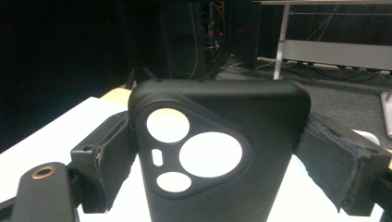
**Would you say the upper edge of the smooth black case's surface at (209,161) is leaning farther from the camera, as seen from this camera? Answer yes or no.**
no

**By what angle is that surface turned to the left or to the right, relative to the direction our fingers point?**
1 degree to the right

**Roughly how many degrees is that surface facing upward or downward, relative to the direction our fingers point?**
6 degrees downward

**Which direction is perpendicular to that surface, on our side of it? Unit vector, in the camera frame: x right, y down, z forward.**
[0.02, 0.40, -0.91]

